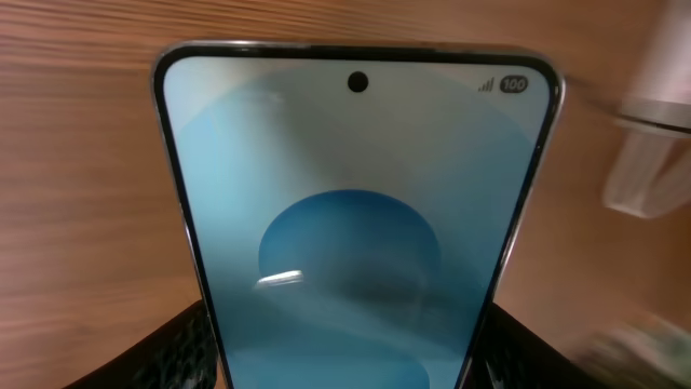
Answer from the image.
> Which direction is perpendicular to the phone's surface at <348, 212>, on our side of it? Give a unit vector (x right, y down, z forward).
(0.02, 0.45, -0.89)
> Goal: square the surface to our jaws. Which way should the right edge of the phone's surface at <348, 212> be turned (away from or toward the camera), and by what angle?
Turn it 2° toward the camera
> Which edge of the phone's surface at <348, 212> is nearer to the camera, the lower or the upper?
Upper
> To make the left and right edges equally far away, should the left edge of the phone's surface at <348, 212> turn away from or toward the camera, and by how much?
Turn it 2° away from the camera
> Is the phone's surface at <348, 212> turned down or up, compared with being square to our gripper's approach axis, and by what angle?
1° down
